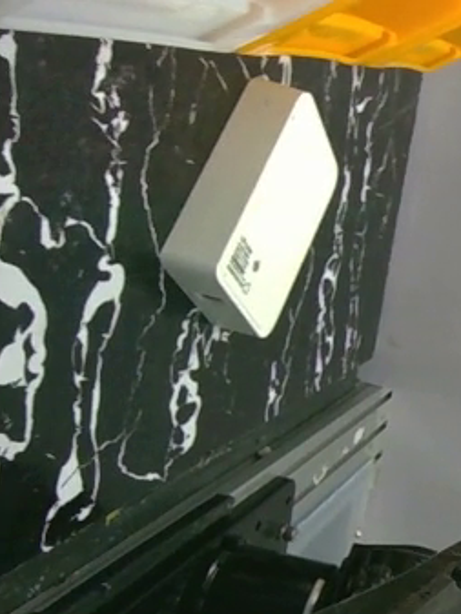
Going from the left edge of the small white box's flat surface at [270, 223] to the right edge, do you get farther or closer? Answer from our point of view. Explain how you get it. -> Normal (right, down, forward): [0.88, 0.23, -0.41]
Result: Farther.
